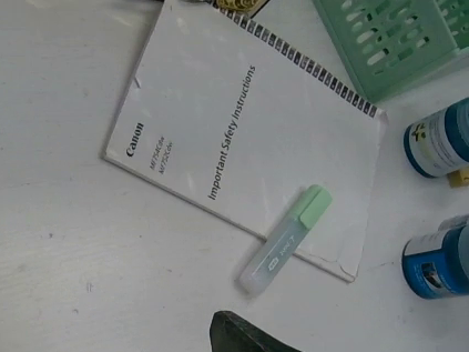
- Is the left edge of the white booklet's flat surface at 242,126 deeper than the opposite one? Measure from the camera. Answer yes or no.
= no
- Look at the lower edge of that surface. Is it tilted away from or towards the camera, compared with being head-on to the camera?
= towards
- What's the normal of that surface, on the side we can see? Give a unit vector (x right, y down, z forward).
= x=0.58, y=-0.27, z=-0.77
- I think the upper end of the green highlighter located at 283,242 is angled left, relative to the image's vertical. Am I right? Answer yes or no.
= no
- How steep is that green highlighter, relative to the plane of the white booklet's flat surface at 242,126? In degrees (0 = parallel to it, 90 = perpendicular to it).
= 2 deg
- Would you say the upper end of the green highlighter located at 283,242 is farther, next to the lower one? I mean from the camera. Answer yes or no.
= yes
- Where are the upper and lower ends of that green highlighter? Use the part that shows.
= 324,188 and 245,291
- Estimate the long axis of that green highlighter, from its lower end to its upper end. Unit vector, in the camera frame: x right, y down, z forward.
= x=0.53, y=-0.63, z=0.57
